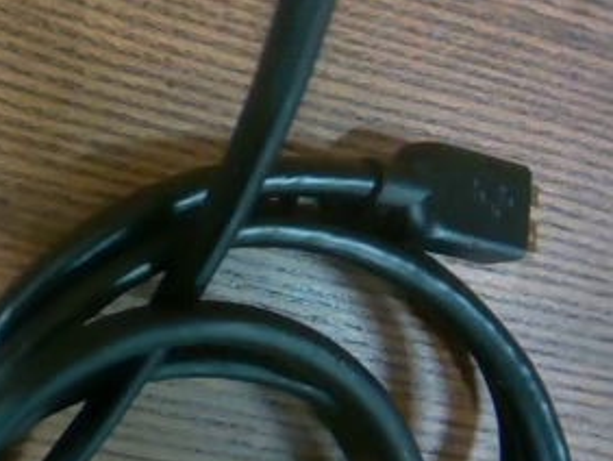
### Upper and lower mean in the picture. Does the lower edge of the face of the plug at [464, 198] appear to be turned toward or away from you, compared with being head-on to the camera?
toward

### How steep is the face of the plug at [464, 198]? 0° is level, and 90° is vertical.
16°

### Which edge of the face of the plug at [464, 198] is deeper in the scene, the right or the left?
right

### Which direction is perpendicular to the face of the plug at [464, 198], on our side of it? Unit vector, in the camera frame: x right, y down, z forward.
x=0.63, y=-0.14, z=-0.76

